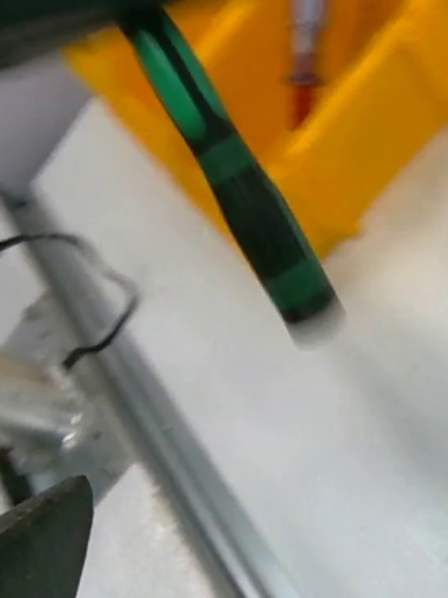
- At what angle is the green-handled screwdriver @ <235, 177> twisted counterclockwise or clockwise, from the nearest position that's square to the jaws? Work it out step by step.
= Ends: upper <136, 8>; lower <319, 322>
Axis, lower to upper (right, down, forward): (-0.52, -0.82, -0.24)
Fingers: (0.06, -0.64, 0.77)
Result: Counterclockwise by 31°.
